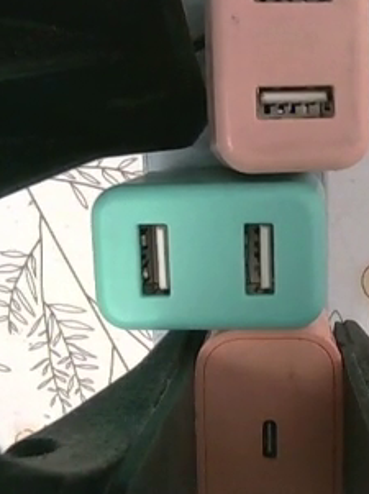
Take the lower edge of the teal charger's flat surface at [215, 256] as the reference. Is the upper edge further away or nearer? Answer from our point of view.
Nearer.
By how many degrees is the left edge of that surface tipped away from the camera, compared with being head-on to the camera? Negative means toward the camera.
8
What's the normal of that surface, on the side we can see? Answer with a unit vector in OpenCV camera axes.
[-0.18, 0.18, -0.97]
